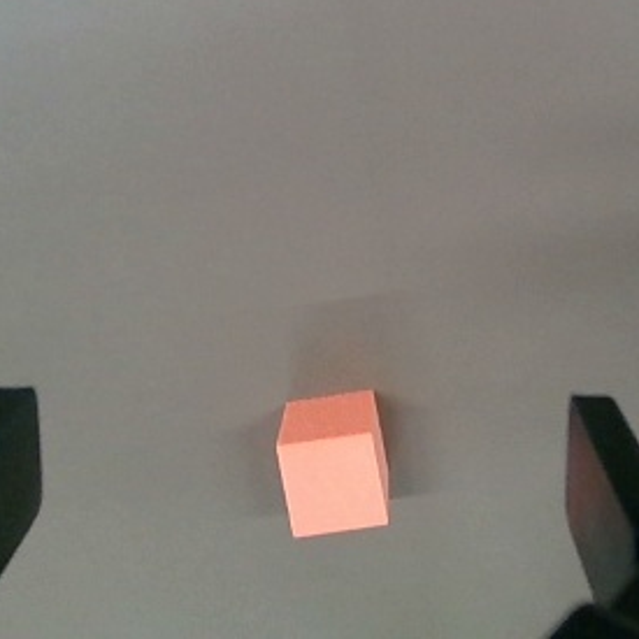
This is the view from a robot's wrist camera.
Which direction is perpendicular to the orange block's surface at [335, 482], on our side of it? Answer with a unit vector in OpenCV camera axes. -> (-0.07, 0.34, -0.94)
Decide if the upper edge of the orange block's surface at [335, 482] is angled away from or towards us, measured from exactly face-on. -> Towards us.
